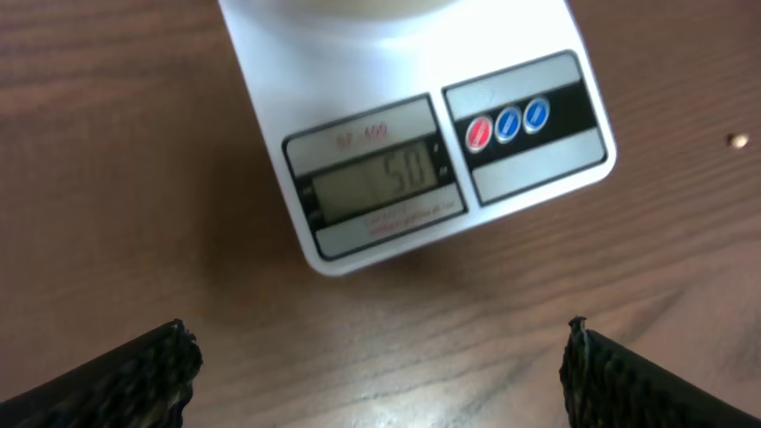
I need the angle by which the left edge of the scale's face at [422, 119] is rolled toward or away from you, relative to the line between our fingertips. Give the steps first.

Normal (right, down, forward): [0.11, 0.01, -0.99]
Line between the fingertips: [1.00, 0.01, -0.01]
Result: 7 deg toward

